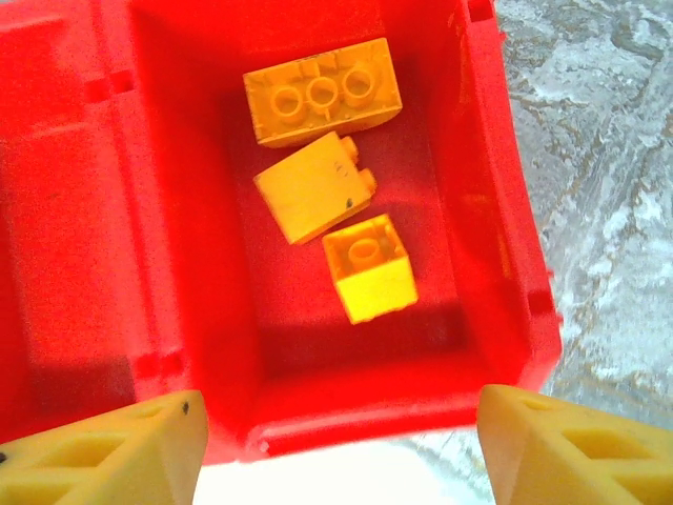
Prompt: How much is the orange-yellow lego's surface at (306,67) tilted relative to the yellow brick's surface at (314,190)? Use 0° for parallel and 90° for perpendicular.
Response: 3°

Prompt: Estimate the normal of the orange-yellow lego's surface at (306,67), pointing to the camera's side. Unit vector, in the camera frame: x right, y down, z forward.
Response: x=-0.05, y=0.04, z=-1.00

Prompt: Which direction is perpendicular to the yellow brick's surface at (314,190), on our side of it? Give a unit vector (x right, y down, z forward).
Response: x=0.00, y=0.02, z=-1.00

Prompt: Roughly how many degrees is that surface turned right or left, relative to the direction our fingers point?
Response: 0°

